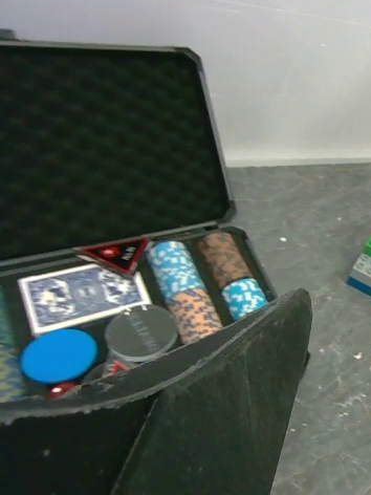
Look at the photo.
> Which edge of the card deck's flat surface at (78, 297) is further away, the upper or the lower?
upper
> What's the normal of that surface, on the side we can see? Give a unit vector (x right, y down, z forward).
x=-0.01, y=-0.61, z=-0.79
